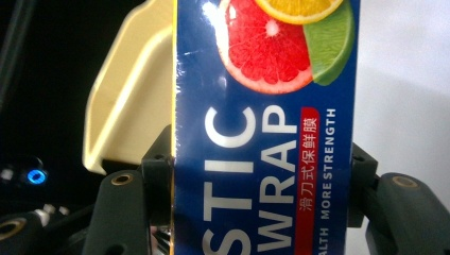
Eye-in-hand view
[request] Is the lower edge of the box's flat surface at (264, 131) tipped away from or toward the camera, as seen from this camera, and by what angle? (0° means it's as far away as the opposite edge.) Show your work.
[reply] Normal (right, down, forward): (-0.07, 0.06, -1.00)
Result: Away by 4 degrees.
